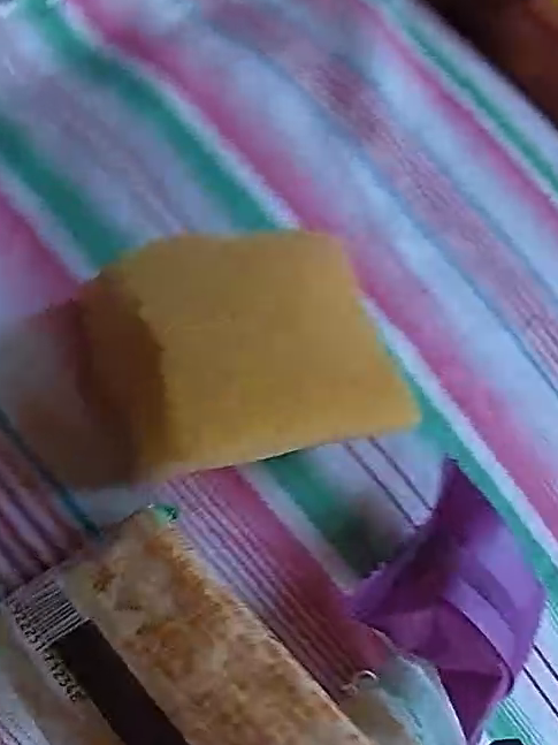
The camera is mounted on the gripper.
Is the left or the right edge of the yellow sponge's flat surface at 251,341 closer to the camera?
left
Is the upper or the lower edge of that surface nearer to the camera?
lower
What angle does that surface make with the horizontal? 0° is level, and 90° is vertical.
1°
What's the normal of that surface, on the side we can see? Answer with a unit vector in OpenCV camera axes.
(0.33, -0.38, -0.87)
